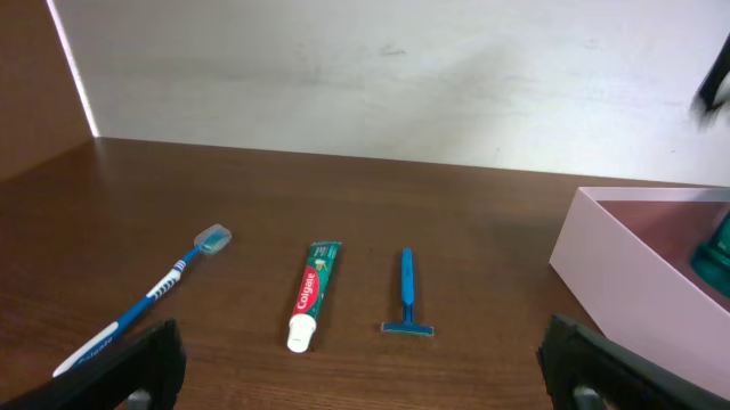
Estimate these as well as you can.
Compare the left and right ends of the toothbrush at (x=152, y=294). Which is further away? right
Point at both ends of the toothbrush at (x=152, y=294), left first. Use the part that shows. (x=59, y=380) and (x=224, y=226)
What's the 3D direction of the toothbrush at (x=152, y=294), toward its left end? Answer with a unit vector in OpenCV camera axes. x=-0.26, y=0.48, z=-0.84
